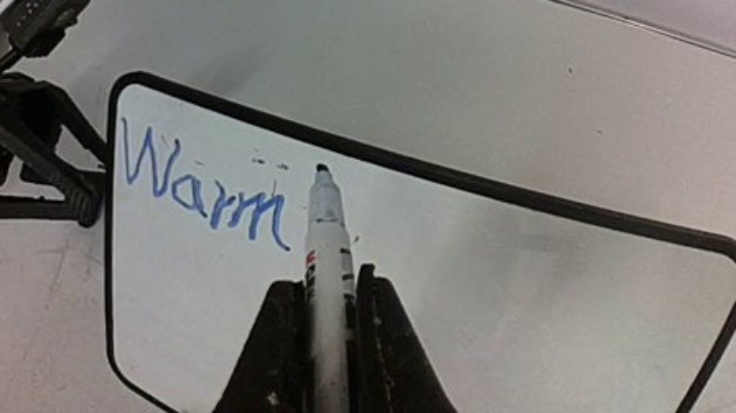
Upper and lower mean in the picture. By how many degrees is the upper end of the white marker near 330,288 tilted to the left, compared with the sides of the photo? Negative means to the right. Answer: 2
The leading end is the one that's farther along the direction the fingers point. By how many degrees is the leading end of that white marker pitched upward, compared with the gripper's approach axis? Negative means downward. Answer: -20
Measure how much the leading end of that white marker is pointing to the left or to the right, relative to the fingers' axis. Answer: To the left by 1 degree.
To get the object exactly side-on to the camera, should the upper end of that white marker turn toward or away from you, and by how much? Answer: Turn it toward me by 60 degrees.
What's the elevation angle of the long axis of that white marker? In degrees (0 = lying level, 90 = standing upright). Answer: 31 degrees.
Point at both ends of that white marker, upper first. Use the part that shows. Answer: 325,165 and 334,412
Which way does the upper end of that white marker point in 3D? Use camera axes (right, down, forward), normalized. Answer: x=-0.08, y=-0.43, z=0.90
